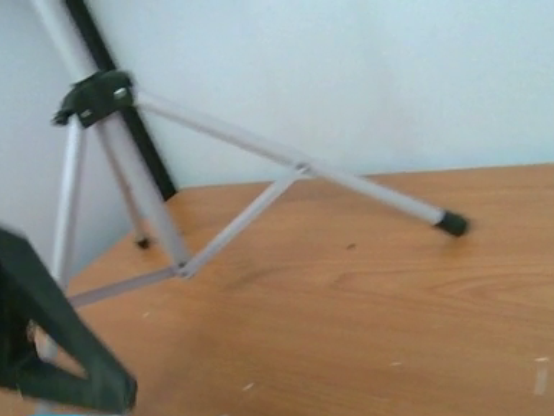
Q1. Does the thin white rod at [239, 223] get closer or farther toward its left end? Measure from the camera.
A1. farther

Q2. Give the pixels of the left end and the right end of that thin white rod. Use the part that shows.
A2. [183, 275] and [298, 169]

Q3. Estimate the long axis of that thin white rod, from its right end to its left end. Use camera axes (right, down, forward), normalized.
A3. x=-0.73, y=0.64, z=0.25

